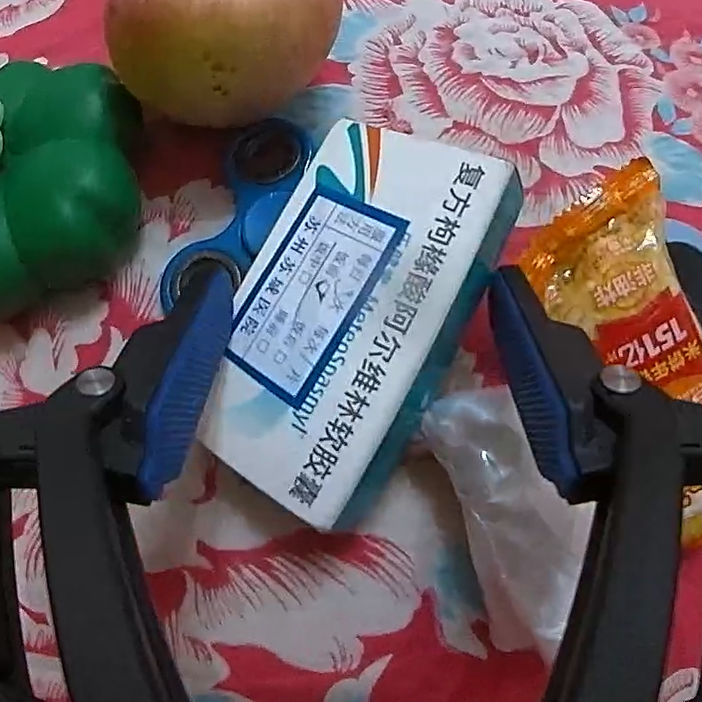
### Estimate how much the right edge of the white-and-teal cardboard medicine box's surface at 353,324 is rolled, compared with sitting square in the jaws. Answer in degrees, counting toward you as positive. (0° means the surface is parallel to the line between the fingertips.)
22

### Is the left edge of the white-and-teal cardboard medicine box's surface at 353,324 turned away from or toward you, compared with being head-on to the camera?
Away from me

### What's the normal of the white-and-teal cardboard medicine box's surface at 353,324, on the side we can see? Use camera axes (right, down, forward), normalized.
(-0.38, -0.20, -0.90)

